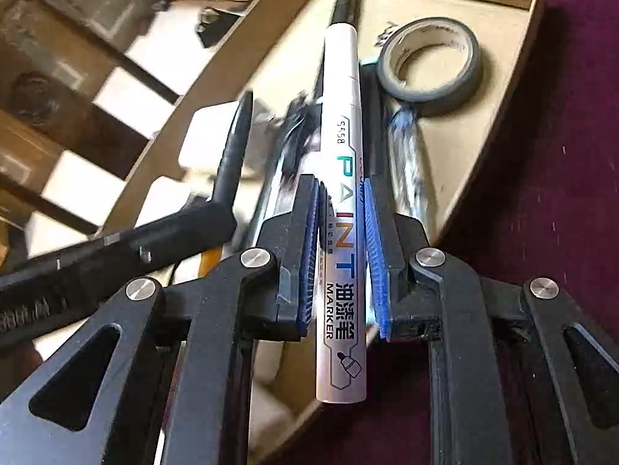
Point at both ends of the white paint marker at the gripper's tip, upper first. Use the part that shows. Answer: <340, 22> and <343, 404>
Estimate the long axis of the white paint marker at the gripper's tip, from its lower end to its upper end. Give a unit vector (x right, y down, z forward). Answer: x=0.03, y=-0.96, z=0.27
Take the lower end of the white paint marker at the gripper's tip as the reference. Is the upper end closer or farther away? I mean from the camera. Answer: Farther away
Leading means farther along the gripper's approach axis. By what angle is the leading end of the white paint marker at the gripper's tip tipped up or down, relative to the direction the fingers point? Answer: 39° up
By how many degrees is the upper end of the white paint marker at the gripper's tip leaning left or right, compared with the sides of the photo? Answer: 0°
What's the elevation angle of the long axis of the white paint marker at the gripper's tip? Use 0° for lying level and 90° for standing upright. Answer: 1°
